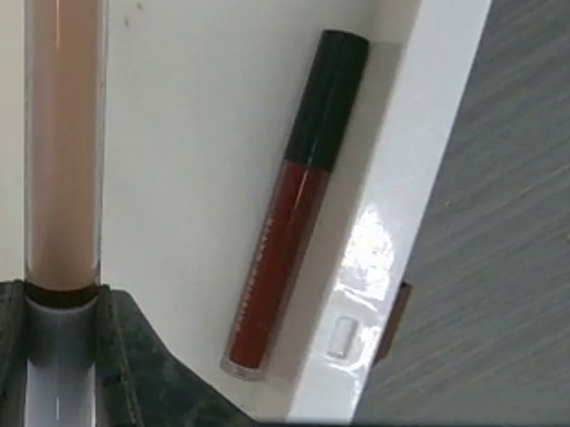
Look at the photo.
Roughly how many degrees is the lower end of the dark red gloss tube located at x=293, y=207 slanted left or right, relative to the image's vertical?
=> left by 18 degrees
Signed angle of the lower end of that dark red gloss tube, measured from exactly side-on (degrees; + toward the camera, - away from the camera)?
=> -6
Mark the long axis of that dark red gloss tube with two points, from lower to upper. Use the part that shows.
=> x=238, y=376 and x=350, y=33
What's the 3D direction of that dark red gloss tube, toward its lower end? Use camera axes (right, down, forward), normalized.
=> (-0.30, 0.95, 0.12)
